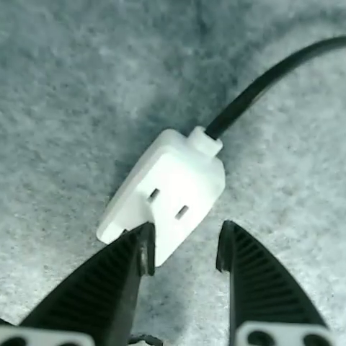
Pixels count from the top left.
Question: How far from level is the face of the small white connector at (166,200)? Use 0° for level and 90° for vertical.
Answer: 4 degrees

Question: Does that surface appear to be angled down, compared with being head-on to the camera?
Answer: Yes

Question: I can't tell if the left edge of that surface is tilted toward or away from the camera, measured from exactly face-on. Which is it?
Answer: Away from the camera

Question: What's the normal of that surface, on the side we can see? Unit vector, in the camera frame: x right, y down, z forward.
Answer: [-0.10, 0.50, -0.86]

